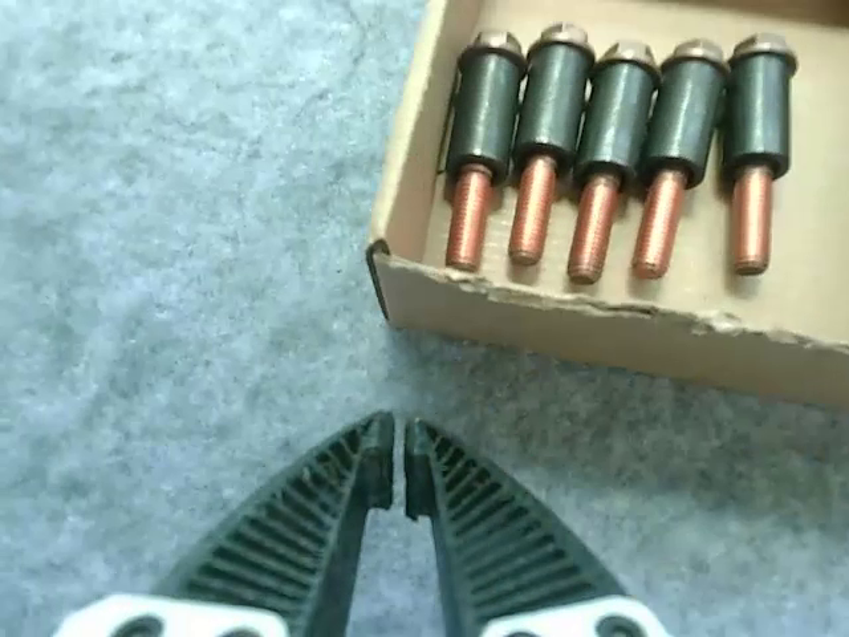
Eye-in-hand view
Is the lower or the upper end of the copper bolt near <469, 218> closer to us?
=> lower
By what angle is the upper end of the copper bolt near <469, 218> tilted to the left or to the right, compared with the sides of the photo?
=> 9° right
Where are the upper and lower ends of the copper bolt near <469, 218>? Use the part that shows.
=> <478, 164> and <460, 270>
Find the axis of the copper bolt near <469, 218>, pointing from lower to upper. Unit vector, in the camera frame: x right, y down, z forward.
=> x=0.17, y=-0.95, z=0.26
